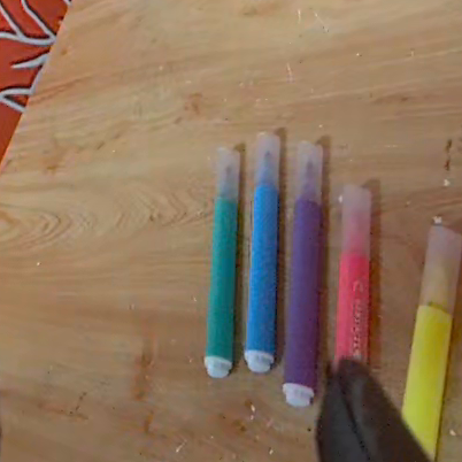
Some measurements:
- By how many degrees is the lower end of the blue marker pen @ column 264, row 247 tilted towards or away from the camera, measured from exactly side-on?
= Towards by 31 degrees
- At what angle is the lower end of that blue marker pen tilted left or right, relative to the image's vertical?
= Left by 2 degrees
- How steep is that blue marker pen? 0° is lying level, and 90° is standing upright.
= 2 degrees
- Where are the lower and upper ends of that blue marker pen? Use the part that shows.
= column 260, row 372 and column 268, row 132
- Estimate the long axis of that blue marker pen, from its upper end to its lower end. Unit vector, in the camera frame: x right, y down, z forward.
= x=-0.07, y=0.85, z=-0.52
